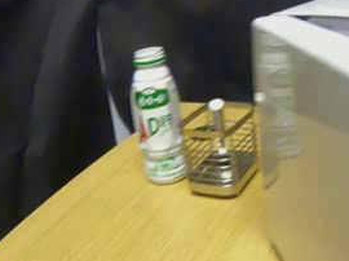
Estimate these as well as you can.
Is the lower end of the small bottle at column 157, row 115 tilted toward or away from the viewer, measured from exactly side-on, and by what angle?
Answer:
8° away
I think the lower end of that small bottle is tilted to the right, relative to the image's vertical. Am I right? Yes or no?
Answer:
yes
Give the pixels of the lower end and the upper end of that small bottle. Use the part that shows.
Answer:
column 170, row 183 and column 149, row 47
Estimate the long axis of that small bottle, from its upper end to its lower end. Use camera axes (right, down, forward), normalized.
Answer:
(0.15, 0.97, 0.18)
